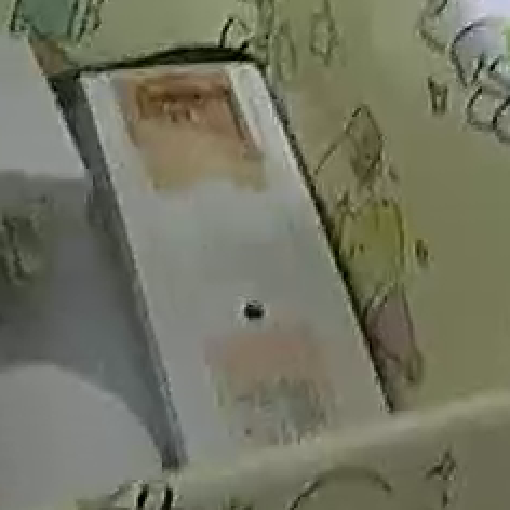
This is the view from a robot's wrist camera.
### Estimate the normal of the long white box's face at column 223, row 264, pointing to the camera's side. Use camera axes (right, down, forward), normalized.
(0.19, -0.58, -0.79)

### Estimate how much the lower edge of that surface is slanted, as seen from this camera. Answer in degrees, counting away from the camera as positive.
-35

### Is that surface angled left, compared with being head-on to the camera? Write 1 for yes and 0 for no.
0

